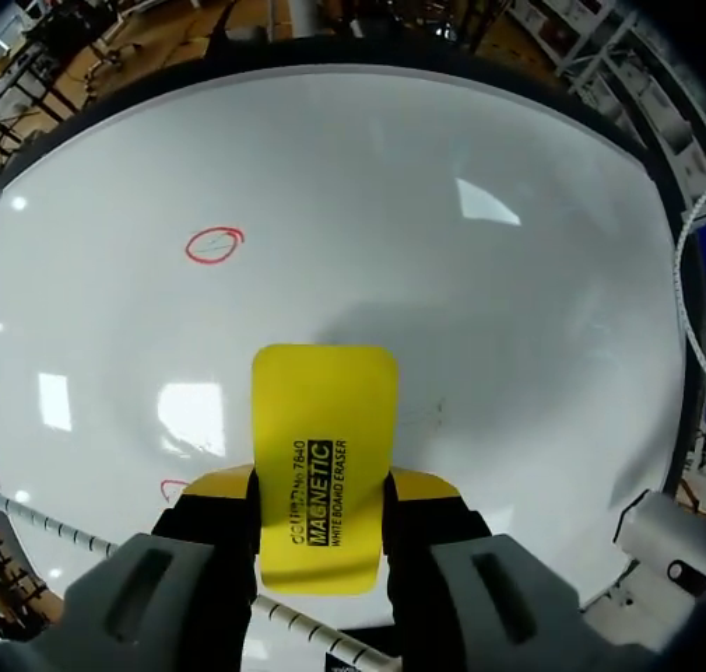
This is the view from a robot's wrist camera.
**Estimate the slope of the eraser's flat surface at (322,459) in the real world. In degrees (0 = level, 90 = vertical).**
4 deg

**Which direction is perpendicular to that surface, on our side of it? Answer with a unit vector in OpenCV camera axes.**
x=0.12, y=-0.07, z=-0.99

